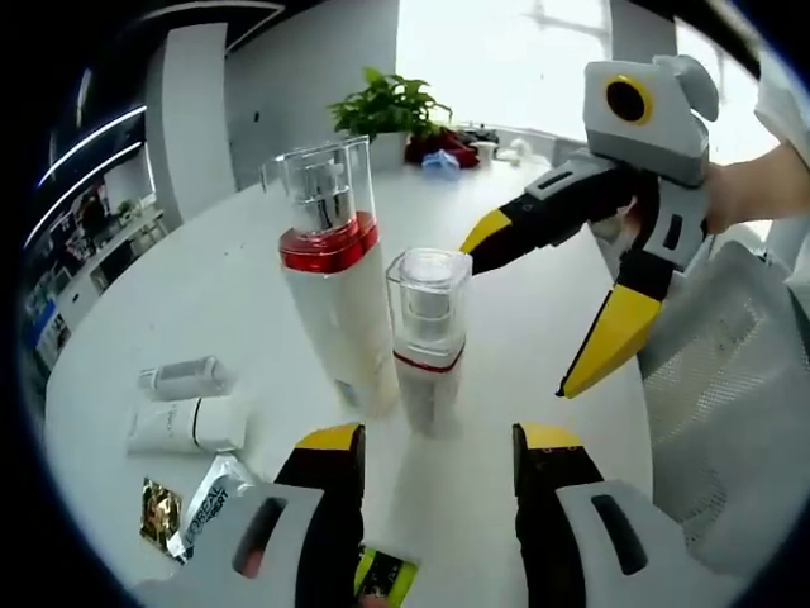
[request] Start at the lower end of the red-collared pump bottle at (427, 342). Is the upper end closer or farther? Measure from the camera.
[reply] Closer.
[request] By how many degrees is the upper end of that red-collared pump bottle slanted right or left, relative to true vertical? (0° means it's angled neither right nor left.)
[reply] 0 deg.
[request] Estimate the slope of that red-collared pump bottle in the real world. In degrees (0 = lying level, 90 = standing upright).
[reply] 81 deg.
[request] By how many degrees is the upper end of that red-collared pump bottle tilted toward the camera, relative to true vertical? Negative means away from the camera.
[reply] -8
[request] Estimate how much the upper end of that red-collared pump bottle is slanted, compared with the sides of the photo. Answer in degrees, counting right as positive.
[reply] 1
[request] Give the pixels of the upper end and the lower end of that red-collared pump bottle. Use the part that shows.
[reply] (429, 248) and (425, 434)
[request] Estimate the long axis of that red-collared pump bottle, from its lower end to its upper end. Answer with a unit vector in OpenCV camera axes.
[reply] x=-0.03, y=-0.85, z=-0.52
